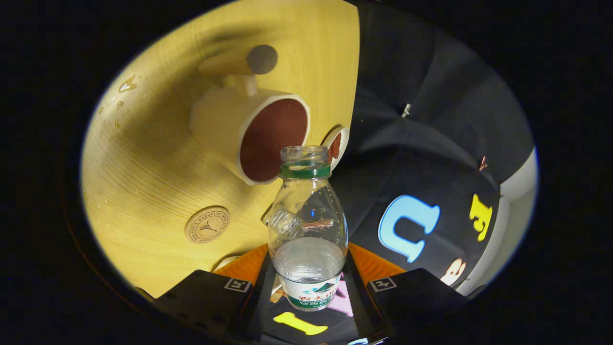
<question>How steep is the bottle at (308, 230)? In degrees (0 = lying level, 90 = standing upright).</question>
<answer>28 degrees</answer>
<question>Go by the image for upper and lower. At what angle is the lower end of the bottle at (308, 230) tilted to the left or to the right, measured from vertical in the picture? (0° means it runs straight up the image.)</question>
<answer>3 degrees right</answer>
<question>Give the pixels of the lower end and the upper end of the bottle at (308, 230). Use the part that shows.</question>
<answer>(313, 311) and (305, 145)</answer>
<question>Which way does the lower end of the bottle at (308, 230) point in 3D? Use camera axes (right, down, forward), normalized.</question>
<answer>[0.03, 1.00, -0.06]</answer>
